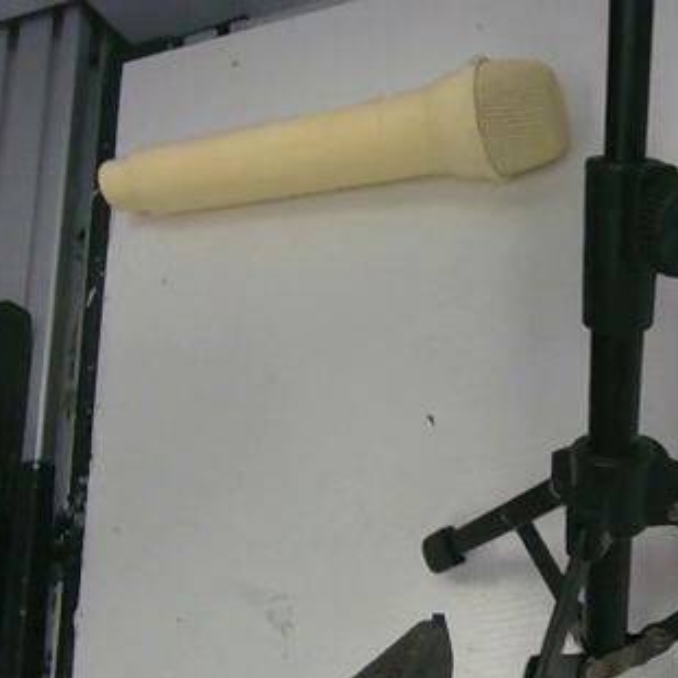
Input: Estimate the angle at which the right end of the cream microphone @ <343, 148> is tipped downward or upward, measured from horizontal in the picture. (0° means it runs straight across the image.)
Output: 11° upward
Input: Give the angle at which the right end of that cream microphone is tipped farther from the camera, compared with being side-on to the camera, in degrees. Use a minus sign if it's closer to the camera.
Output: -32
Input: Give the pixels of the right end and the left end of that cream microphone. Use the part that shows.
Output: <565, 107> and <103, 193>
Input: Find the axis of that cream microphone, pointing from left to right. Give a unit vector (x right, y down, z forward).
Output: [0.83, -0.12, -0.54]
